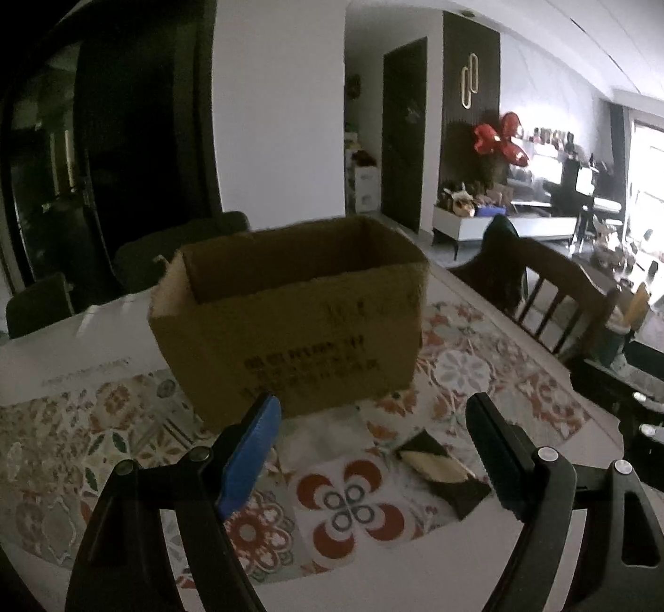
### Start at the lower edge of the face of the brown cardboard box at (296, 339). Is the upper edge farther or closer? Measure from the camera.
closer

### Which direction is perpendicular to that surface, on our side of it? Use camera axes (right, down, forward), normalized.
(0.25, 0.54, -0.80)

